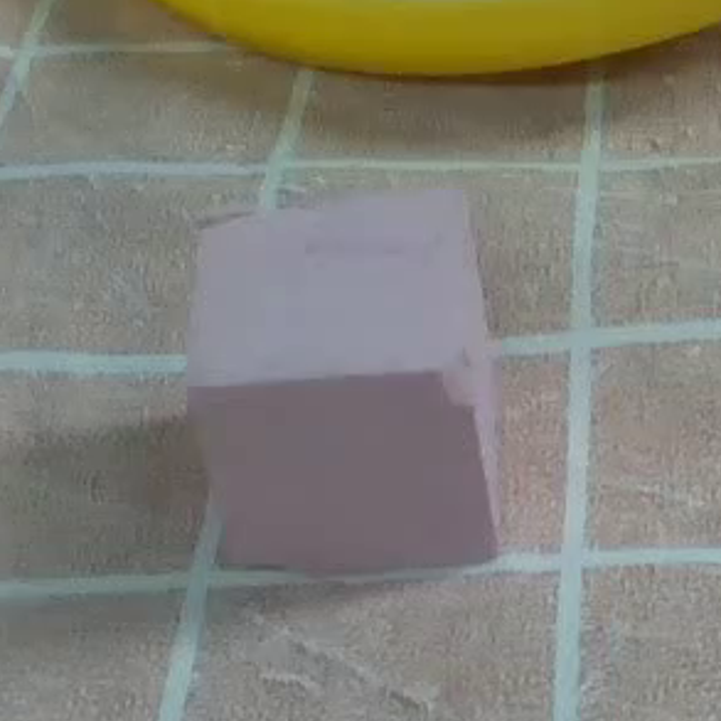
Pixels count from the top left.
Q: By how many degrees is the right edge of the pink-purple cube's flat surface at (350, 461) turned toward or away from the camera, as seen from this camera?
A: Toward by 8 degrees.
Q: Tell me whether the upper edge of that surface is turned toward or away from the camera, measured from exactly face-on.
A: Toward.
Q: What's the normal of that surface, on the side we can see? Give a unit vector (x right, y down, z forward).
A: (-0.09, 0.67, -0.73)
